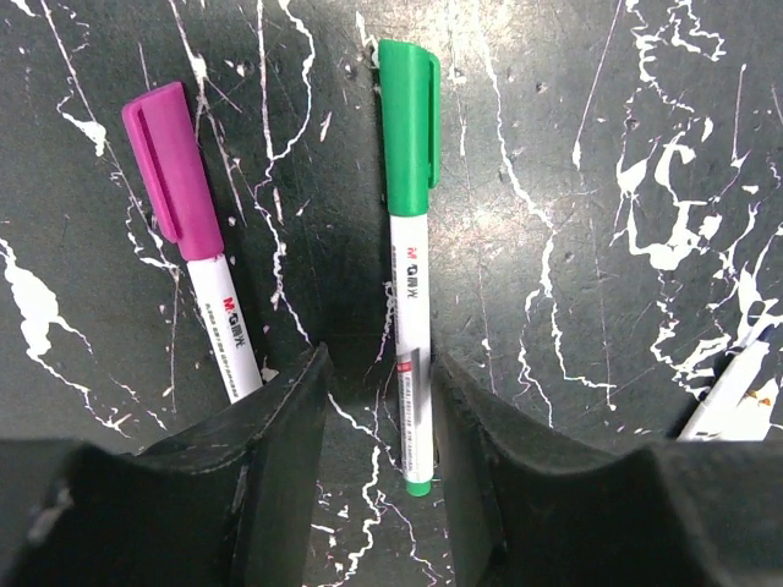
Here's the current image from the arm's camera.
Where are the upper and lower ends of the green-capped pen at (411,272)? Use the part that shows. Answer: (404,38) and (418,495)
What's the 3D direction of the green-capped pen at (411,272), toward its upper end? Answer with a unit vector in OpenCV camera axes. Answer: x=-0.04, y=-0.91, z=-0.41
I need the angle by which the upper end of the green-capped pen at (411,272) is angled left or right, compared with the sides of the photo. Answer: left by 2 degrees
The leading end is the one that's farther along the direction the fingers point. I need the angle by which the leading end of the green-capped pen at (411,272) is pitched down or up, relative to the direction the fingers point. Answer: up by 65 degrees
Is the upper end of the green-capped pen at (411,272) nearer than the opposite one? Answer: yes
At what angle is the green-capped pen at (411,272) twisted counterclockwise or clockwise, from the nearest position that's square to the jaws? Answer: counterclockwise by 3 degrees
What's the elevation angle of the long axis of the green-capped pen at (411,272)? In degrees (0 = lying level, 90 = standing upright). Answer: 0 degrees
